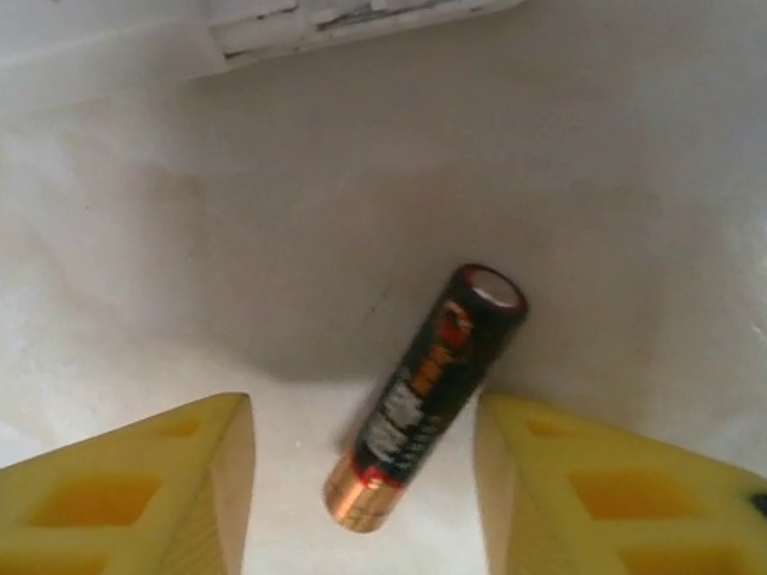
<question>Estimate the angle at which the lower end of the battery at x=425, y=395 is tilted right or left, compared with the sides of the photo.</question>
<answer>33° left</answer>
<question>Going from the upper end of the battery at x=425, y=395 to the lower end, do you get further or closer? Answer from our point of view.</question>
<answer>Further</answer>
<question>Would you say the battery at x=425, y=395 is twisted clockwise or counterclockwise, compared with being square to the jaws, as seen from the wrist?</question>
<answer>Clockwise</answer>
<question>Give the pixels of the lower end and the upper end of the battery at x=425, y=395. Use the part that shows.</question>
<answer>x=341, y=524 and x=502, y=275</answer>
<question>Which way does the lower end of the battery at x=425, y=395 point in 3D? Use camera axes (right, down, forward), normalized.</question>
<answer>[-0.41, 0.74, 0.54]</answer>
